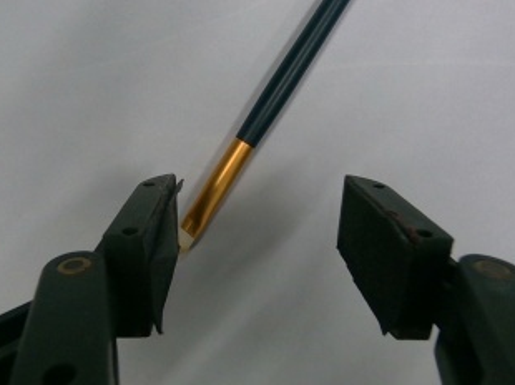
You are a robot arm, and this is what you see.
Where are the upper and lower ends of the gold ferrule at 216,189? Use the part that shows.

244,142 and 188,235

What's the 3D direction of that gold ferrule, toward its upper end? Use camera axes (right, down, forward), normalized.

x=0.52, y=-0.85, z=-0.06

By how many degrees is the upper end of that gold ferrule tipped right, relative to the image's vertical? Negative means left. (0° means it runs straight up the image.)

31

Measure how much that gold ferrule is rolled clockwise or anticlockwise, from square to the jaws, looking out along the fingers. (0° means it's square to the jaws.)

clockwise by 31°

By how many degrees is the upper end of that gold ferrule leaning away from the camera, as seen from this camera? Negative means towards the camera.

-7

